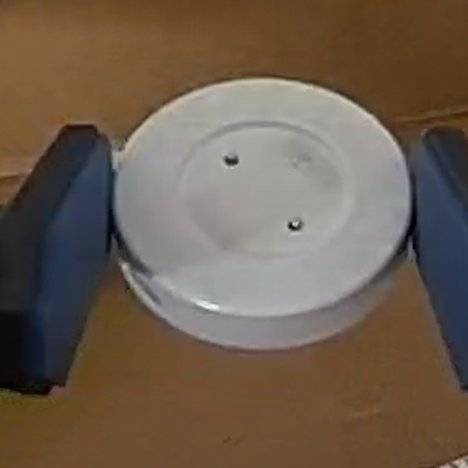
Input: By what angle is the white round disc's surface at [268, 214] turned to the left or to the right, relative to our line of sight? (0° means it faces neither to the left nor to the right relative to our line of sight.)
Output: Left by 1 degree
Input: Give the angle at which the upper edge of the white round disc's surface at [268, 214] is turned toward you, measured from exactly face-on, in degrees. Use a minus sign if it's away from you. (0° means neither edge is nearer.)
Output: -33
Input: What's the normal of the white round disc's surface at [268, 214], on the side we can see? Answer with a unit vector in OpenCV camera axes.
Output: (-0.04, -0.54, -0.84)
